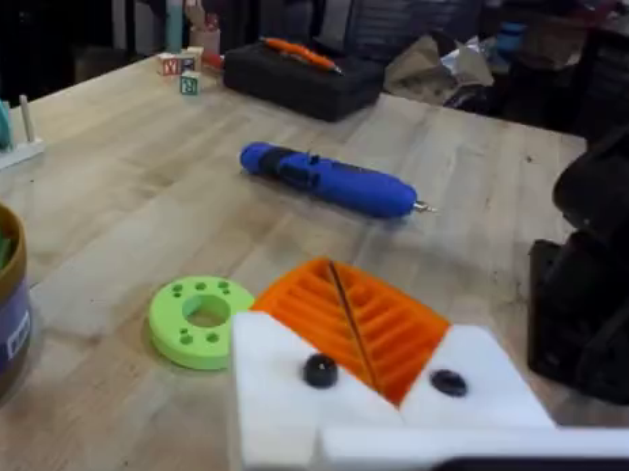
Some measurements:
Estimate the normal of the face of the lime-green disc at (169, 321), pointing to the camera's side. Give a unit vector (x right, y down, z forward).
x=0.19, y=-0.81, z=-0.55
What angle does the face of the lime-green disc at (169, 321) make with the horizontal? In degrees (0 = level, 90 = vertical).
0°
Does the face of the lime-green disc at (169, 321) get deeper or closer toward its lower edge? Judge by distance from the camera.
Closer
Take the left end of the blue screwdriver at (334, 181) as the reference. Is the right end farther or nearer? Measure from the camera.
Nearer
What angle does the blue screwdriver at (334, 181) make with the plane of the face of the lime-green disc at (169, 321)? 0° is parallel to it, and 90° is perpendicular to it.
1°
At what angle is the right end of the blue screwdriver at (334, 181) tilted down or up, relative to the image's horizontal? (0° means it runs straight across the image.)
Down by 18°
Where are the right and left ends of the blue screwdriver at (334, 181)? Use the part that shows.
(432, 213) and (242, 151)
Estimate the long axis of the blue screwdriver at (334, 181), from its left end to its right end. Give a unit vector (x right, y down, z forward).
x=0.91, y=0.35, z=-0.23
